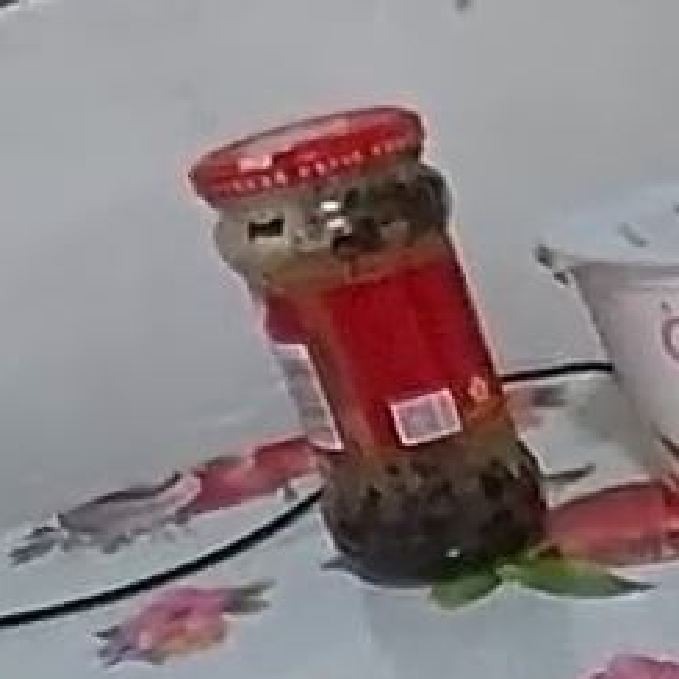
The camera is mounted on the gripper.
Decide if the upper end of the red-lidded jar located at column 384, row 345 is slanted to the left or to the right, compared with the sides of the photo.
To the left
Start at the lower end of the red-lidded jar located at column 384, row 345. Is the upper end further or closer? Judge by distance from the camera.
Closer
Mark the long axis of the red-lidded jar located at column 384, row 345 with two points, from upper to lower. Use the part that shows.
column 310, row 118 and column 448, row 577
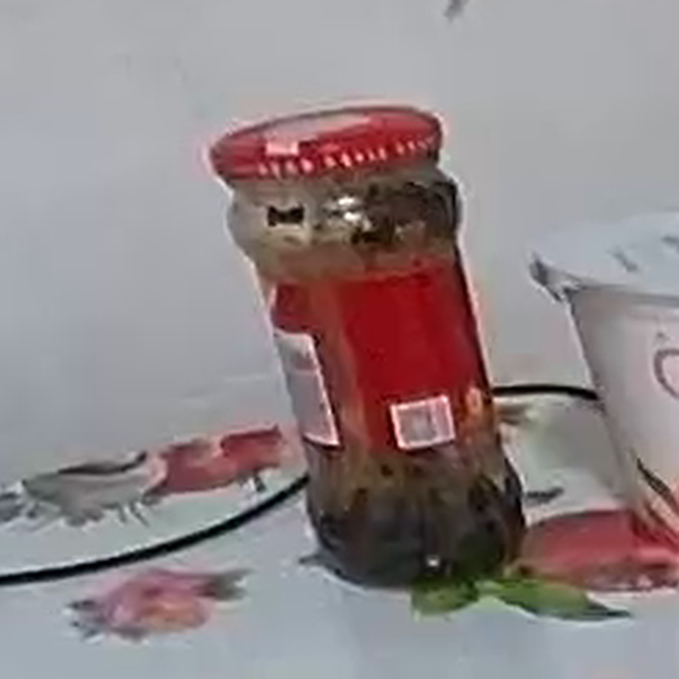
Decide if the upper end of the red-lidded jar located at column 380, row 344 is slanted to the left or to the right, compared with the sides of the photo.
To the left
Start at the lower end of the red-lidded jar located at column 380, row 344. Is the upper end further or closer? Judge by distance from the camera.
Closer
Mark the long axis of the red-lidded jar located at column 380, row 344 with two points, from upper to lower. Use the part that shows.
column 312, row 110 and column 434, row 582
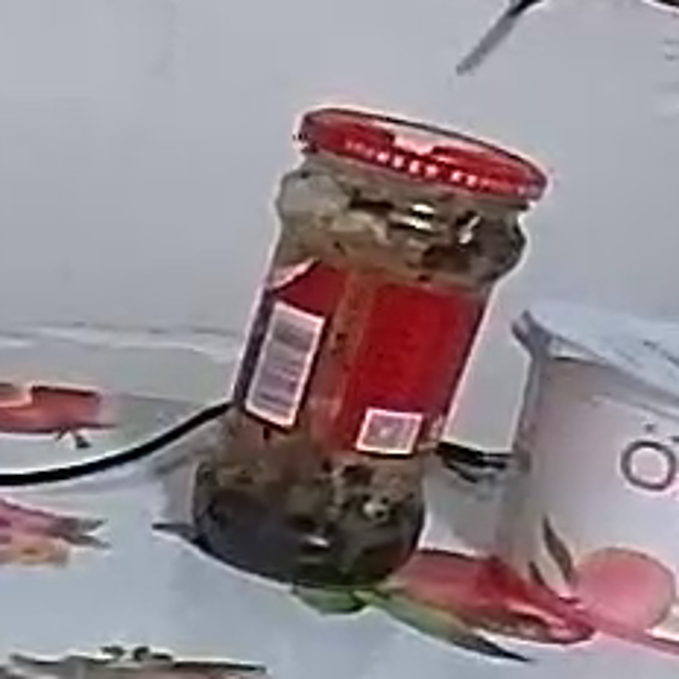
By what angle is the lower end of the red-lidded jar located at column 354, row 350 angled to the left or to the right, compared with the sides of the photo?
16 degrees to the left
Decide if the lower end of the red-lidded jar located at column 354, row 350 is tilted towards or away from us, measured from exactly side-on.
Away from us
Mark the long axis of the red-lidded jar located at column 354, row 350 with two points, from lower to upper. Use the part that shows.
column 291, row 581 and column 421, row 124
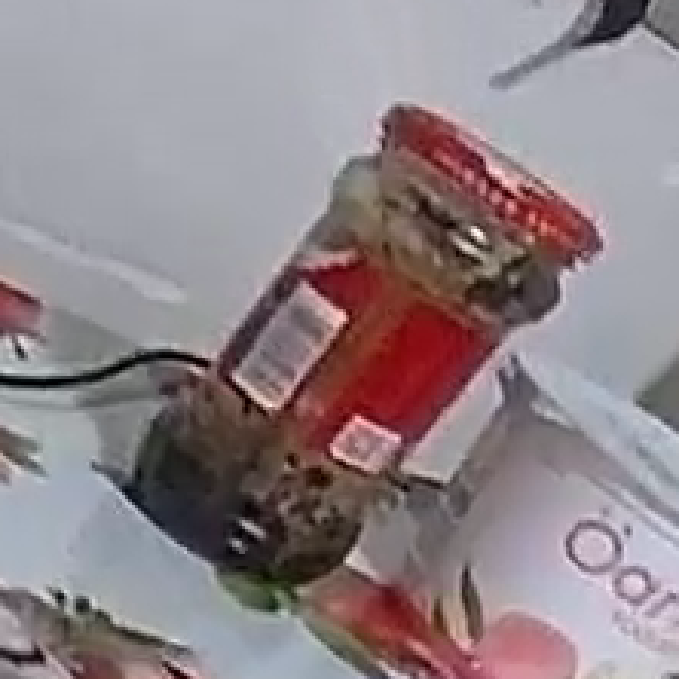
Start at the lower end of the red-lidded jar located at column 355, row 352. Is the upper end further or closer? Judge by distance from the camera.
Closer
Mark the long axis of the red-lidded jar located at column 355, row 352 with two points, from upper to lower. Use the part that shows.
column 520, row 163 and column 196, row 548
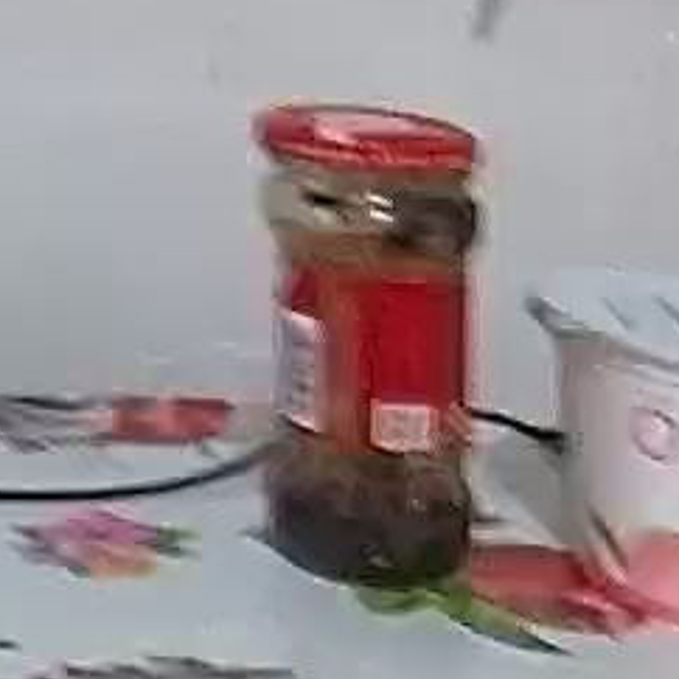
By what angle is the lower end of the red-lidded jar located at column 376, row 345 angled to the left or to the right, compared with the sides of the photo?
0 degrees
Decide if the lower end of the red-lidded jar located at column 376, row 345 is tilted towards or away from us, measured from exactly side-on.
Away from us
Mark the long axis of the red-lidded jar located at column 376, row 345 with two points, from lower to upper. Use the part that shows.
column 371, row 584 and column 368, row 106
